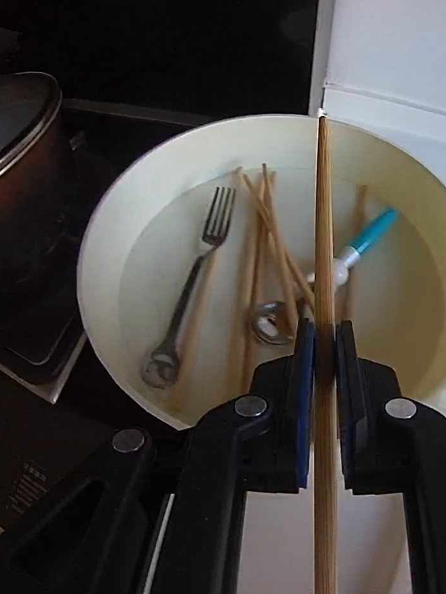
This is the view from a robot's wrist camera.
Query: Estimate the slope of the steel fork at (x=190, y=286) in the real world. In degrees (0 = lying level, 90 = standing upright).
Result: 1°
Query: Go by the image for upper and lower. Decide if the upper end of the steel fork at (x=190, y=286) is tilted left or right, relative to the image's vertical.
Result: Right
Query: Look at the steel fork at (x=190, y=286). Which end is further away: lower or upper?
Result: Upper
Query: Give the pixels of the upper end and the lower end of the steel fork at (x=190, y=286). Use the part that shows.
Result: (x=232, y=187) and (x=153, y=387)
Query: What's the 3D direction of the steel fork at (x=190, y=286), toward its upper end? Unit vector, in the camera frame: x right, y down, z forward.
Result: (0.29, -0.83, 0.47)
